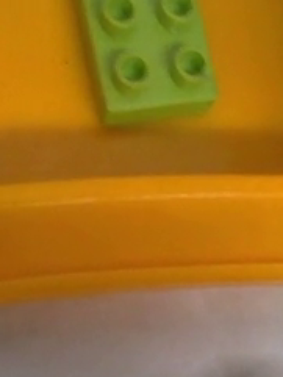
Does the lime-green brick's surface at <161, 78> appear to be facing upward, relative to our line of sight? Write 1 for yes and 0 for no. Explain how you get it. Normal (right, down, forward): [0.17, -0.34, -0.93]
Result: 1
